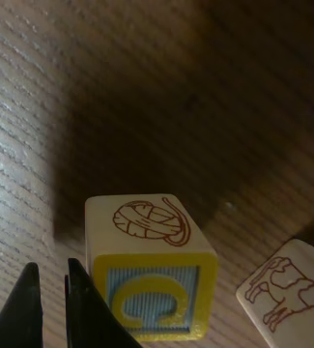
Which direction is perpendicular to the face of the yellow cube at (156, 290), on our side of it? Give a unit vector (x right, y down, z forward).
x=0.27, y=0.30, z=-0.92

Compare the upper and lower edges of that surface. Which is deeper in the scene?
lower

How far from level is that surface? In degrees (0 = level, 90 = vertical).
5 deg

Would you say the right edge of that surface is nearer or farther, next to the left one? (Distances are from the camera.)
farther

